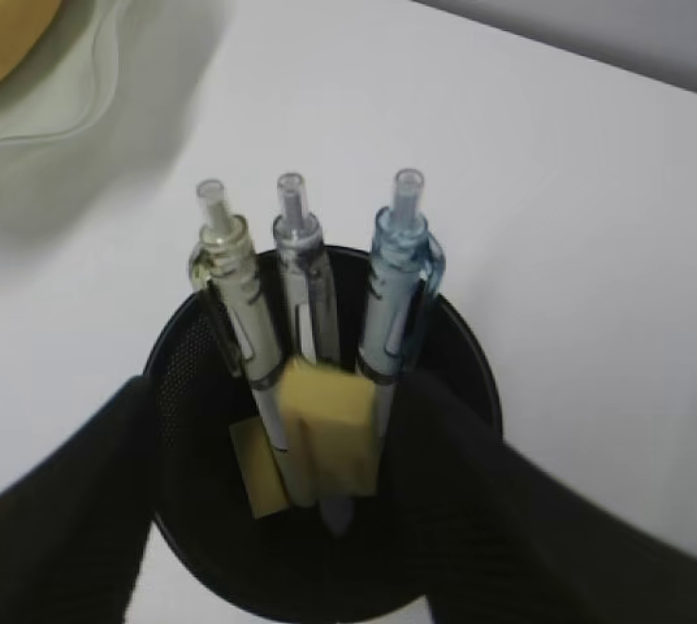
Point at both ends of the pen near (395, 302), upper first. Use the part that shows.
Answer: (413, 169) and (378, 435)
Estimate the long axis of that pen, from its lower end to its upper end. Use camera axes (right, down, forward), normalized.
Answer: (0.03, -0.62, -0.78)
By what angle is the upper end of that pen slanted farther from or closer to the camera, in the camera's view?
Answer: Closer by 53 degrees.
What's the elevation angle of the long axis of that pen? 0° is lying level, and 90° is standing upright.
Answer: 62 degrees.
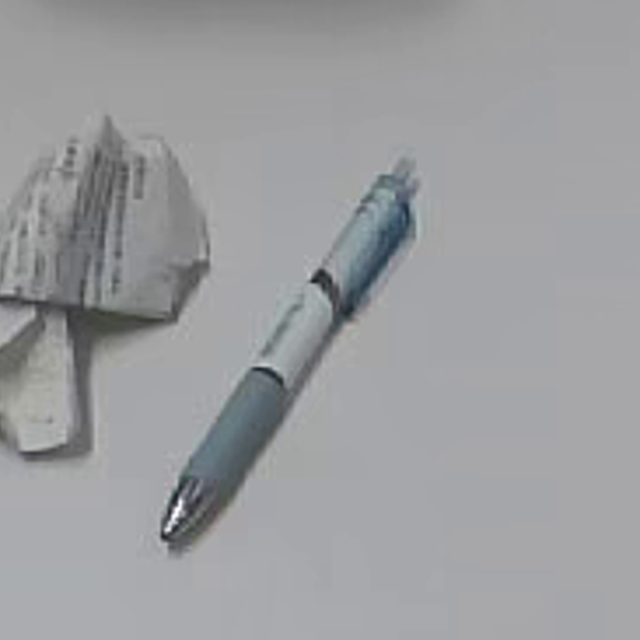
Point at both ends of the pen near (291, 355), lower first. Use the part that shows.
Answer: (164, 540) and (419, 167)
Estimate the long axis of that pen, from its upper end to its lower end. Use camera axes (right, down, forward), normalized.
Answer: (-0.43, 0.64, -0.64)
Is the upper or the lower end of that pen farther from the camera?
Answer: Upper.
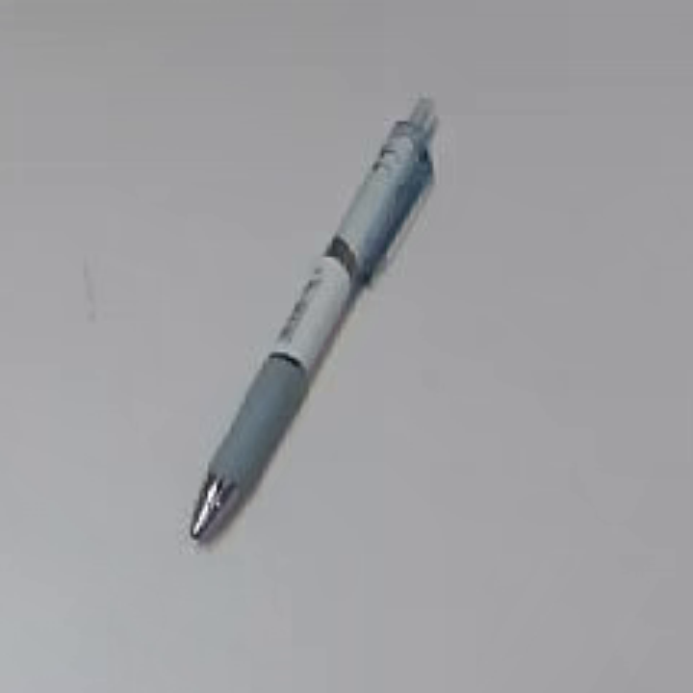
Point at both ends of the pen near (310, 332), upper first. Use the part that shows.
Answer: (435, 104) and (196, 540)
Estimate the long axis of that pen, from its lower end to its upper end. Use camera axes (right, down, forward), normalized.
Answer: (0.40, -0.75, 0.53)
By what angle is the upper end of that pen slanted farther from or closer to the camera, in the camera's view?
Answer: Farther by 33 degrees.
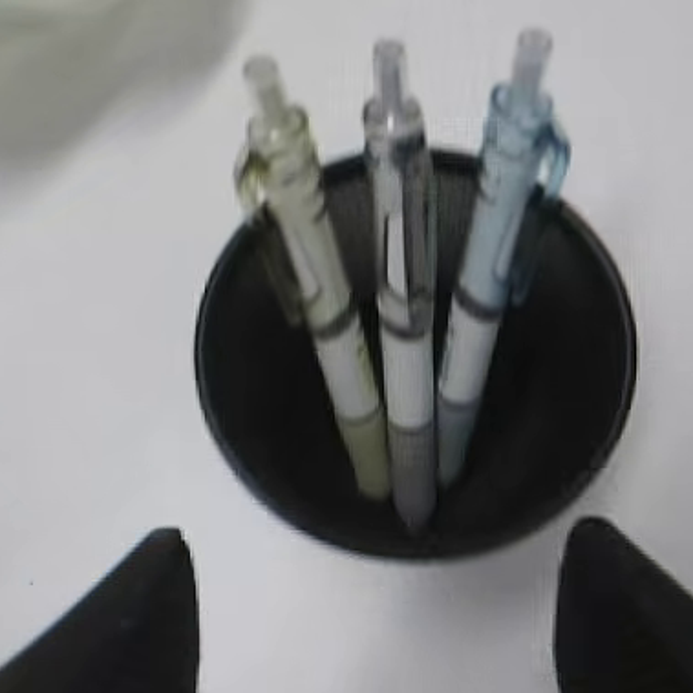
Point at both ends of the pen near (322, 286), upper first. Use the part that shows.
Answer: (256, 56) and (383, 498)
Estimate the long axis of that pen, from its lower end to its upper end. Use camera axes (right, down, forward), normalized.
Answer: (-0.17, -0.62, -0.76)
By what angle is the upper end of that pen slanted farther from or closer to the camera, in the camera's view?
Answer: Closer by 49 degrees.
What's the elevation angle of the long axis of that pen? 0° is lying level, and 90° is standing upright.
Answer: 62 degrees.
